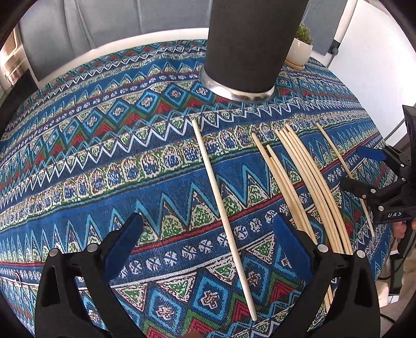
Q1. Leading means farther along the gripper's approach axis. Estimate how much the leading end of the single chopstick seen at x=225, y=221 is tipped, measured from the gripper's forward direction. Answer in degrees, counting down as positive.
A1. -50

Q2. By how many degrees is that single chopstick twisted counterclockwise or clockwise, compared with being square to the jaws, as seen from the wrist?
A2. 20° counterclockwise

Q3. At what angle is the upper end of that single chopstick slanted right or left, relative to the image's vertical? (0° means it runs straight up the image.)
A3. 17° left

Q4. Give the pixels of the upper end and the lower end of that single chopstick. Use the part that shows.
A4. x=193, y=118 and x=255, y=321

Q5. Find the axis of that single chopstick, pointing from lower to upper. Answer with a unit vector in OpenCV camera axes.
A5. (-0.27, -0.88, 0.39)

